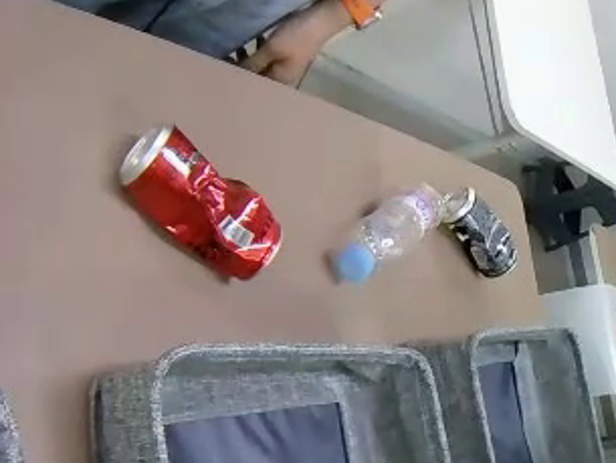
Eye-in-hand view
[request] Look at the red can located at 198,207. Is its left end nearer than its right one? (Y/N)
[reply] Y
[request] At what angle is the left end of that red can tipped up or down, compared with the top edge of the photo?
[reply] 38° up
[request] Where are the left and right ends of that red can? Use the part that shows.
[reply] 128,151 and 270,262
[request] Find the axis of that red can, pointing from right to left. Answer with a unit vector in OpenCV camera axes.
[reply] [-0.67, -0.54, -0.51]
